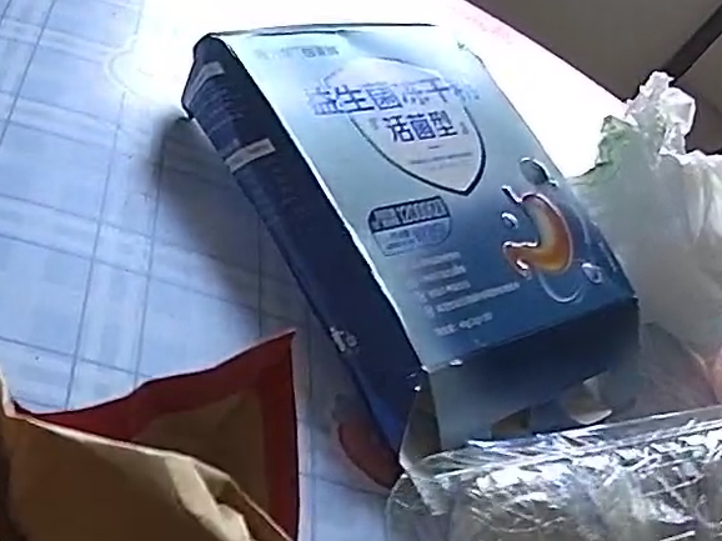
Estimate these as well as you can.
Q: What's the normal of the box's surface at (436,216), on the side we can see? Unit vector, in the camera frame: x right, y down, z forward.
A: [0.41, -0.51, -0.75]
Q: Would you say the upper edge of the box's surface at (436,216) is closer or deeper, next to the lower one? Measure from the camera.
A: Deeper.
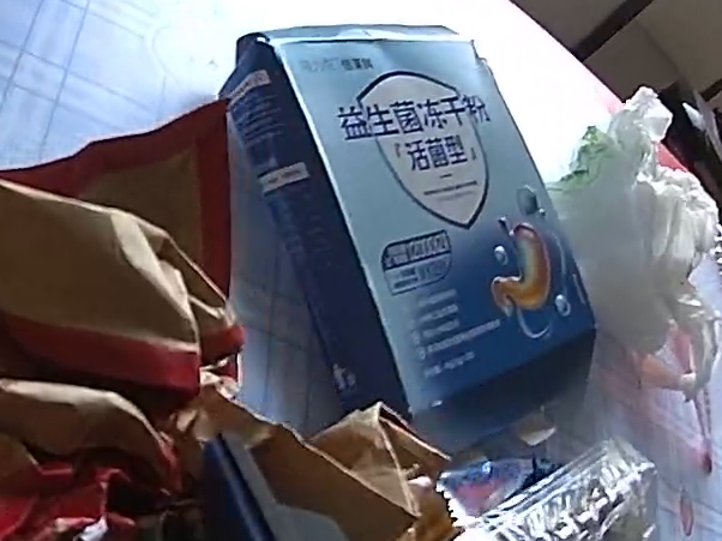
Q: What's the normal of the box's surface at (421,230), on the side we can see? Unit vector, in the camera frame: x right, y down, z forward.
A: [0.55, -0.32, -0.77]
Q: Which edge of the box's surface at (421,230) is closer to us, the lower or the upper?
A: Lower.
